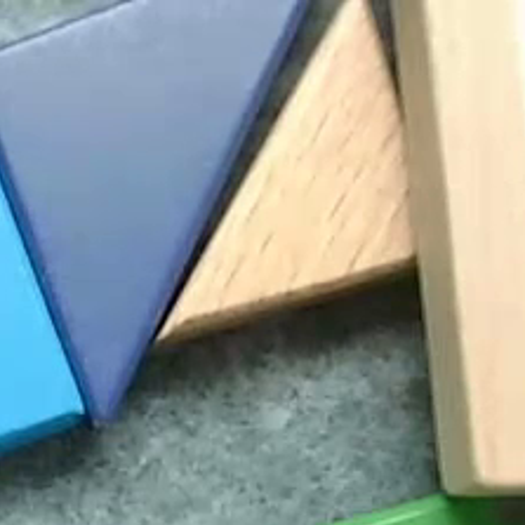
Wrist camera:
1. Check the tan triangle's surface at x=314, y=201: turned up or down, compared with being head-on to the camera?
Up
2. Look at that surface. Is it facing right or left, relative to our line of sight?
Right
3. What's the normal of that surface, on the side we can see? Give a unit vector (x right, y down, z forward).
[0.21, -0.30, -0.93]
